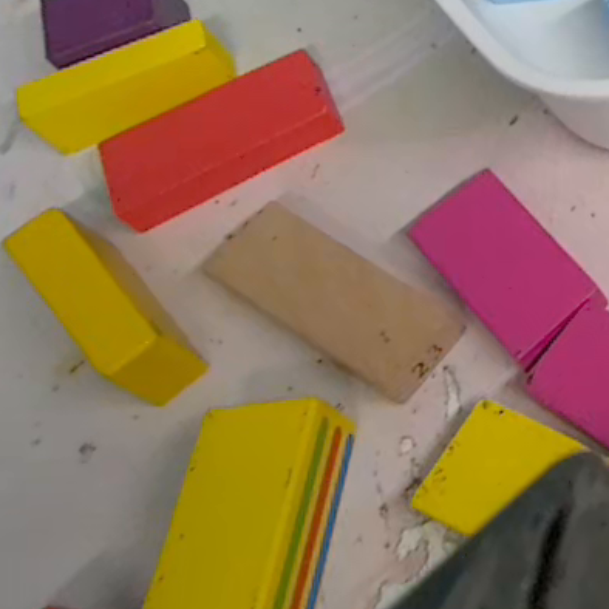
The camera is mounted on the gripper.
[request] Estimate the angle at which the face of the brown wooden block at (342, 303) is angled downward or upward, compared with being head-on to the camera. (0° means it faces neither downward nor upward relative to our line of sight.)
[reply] 20 degrees upward
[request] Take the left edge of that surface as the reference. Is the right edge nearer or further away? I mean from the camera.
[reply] Nearer
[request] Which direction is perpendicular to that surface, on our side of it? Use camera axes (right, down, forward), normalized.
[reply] [-0.43, -0.32, -0.84]
